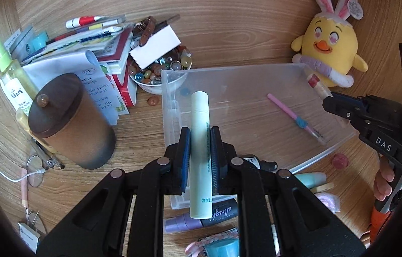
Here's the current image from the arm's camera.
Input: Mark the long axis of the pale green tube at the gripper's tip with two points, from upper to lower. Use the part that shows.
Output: (200, 91) and (200, 219)
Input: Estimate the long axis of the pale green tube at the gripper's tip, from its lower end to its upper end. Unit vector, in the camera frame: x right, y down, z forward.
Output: [0.00, -0.94, 0.35]
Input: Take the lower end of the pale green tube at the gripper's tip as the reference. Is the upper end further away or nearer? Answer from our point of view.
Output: Further away.
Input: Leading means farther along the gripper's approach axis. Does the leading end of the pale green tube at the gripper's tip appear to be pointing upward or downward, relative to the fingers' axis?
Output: Up.
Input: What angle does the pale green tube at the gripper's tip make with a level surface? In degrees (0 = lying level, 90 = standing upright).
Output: 10°.
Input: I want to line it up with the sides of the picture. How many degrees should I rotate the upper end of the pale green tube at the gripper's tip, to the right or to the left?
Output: 0°.
